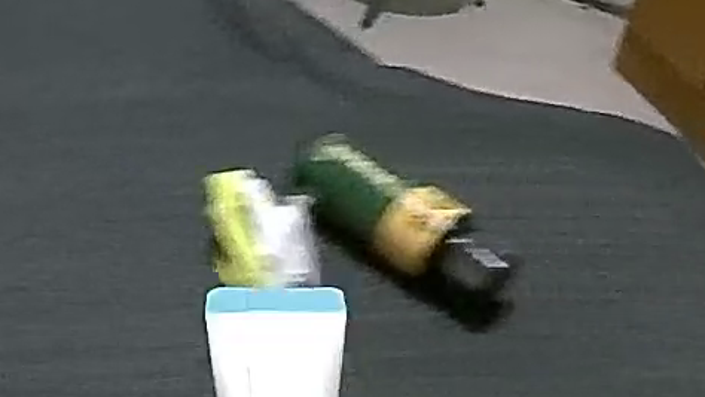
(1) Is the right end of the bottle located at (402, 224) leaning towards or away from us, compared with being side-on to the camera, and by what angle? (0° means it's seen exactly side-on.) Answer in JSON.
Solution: {"direction": "towards", "degrees": 20}
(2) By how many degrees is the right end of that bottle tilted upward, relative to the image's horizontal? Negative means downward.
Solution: -35
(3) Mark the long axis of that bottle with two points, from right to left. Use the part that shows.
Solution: (505, 296) and (298, 153)
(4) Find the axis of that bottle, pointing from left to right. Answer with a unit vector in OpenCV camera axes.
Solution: [0.76, 0.52, -0.39]
